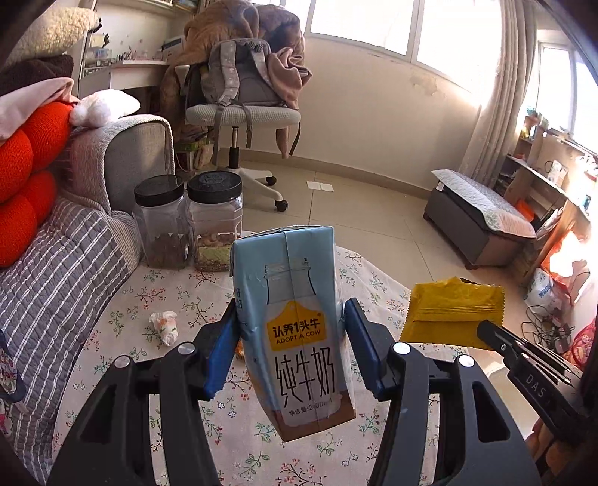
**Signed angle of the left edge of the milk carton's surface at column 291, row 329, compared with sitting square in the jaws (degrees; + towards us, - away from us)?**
8

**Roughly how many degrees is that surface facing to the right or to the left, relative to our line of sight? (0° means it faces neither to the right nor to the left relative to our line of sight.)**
right by 9 degrees

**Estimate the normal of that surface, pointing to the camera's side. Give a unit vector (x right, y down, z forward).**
x=0.17, y=-0.06, z=-0.98

